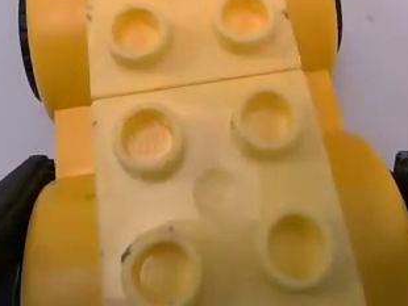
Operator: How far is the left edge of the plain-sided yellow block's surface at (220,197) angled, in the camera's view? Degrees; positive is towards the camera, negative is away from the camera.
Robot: 2
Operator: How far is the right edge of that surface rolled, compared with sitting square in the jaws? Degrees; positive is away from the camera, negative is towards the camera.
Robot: 3
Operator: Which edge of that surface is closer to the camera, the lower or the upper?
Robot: lower
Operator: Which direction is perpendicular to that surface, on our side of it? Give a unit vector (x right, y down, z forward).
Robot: (0.01, -0.24, -0.97)
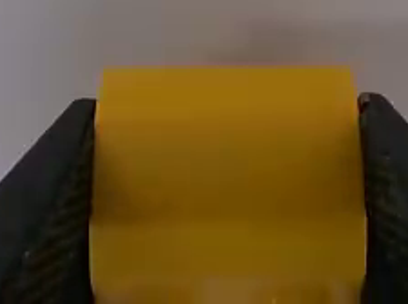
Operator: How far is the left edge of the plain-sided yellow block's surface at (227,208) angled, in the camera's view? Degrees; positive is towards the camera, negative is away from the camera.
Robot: 2
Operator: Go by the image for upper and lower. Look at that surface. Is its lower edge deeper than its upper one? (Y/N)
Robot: Y
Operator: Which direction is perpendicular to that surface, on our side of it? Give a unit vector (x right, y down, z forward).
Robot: (0.00, 0.12, -0.99)
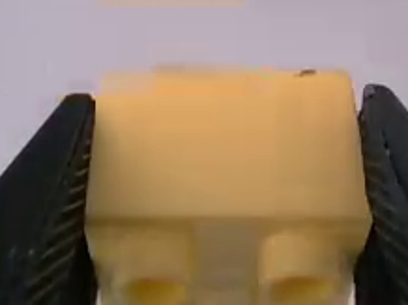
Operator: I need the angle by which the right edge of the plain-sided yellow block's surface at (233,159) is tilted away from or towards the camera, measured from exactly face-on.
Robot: 1° towards
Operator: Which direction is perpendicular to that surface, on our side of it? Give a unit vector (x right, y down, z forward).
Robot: (-0.05, -0.39, -0.92)
